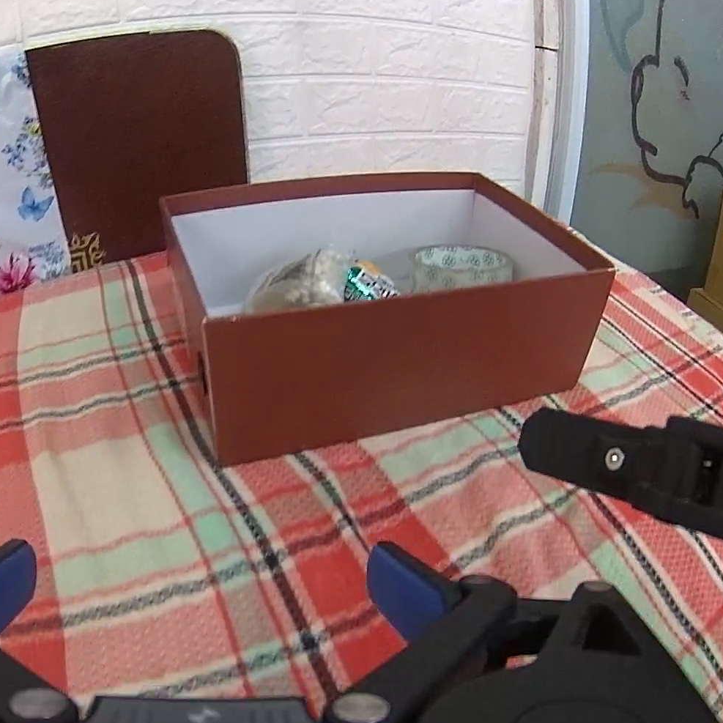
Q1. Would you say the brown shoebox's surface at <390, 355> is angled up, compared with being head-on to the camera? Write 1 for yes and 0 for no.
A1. 0

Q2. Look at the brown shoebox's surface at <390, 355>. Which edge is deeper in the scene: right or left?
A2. the right edge

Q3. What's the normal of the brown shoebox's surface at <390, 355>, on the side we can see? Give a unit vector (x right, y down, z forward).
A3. [0.38, 0.62, -0.69]

